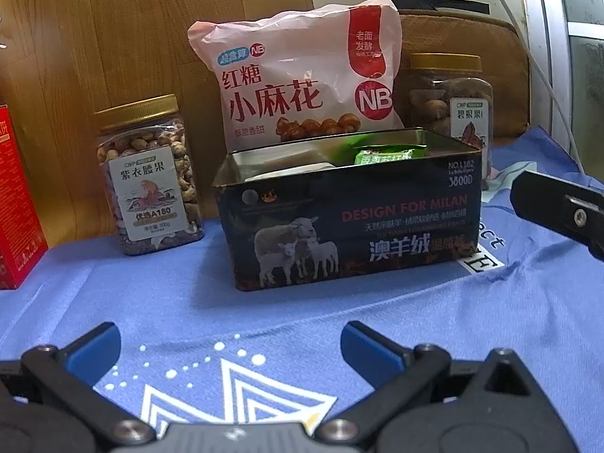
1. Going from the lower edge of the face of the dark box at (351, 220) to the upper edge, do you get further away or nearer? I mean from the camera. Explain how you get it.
Normal (right, down, forward): [0.10, 0.39, -0.91]
Result: Nearer
